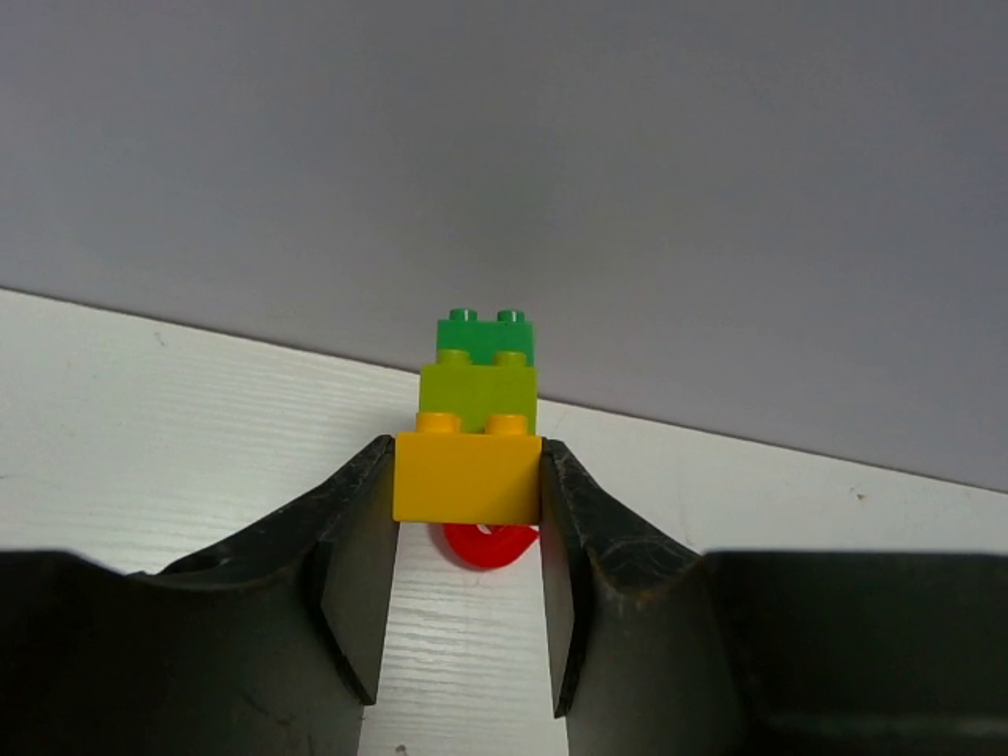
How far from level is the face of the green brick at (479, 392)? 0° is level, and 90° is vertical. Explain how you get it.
Normal (right, down, forward): x=-0.09, y=-0.20, z=-0.98
Up: x=0.32, y=-0.40, z=-0.86
Result: 27 degrees

